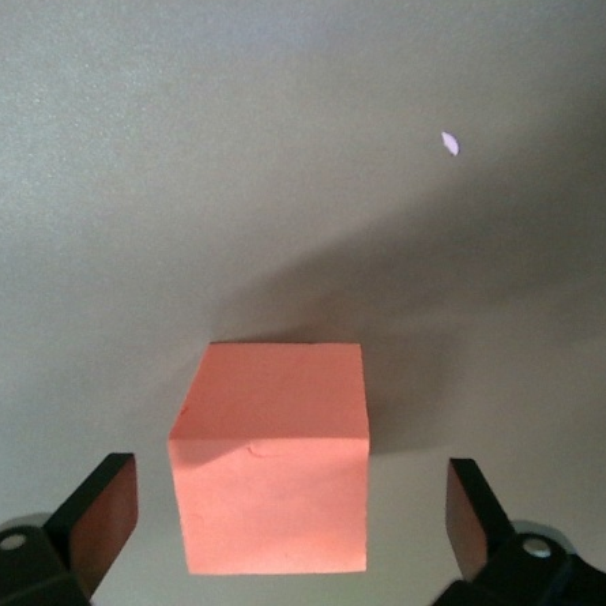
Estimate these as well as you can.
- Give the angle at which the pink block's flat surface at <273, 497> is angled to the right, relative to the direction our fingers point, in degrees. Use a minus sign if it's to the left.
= 0
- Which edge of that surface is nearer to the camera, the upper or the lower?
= the upper edge
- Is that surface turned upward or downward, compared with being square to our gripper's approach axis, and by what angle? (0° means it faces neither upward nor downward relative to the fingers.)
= downward by 17 degrees
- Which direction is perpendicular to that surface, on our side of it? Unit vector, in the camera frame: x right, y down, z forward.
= [-0.04, 0.41, -0.91]
